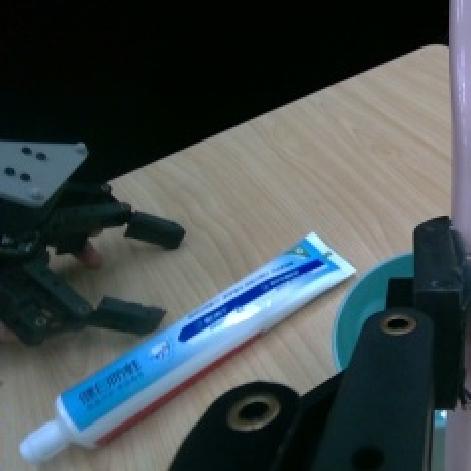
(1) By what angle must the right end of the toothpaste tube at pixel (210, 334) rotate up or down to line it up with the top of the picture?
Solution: turn it down by 34°
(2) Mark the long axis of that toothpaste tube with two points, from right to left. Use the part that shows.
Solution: (338, 246) and (26, 460)
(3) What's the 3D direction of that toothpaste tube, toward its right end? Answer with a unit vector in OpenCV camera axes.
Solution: x=0.83, y=-0.52, z=0.22
